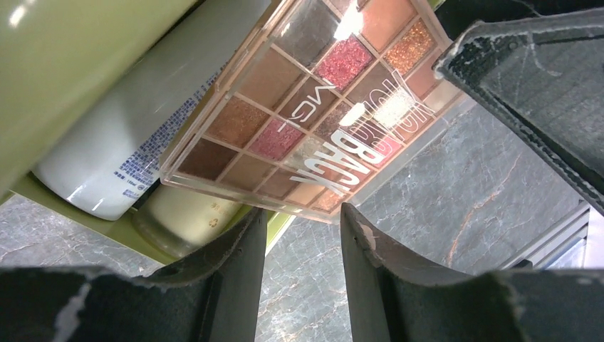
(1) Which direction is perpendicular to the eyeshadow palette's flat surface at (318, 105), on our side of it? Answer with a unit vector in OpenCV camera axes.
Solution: x=0.37, y=0.66, z=-0.65
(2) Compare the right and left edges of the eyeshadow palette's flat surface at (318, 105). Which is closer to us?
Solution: the left edge
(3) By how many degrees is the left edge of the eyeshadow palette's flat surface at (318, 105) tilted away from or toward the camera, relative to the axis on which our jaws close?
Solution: 22 degrees toward the camera
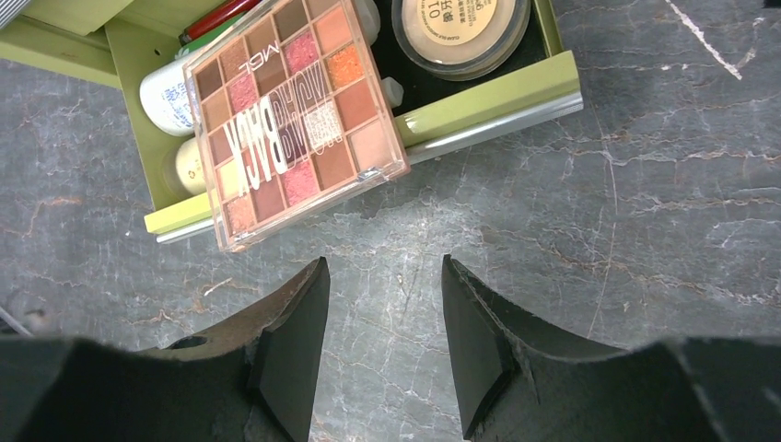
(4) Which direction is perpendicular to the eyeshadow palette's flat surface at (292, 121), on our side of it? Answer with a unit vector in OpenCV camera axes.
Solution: x=-0.43, y=-0.07, z=-0.90
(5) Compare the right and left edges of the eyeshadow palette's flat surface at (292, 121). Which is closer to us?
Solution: the right edge
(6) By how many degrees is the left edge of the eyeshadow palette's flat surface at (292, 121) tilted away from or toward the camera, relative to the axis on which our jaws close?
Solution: 26 degrees away from the camera
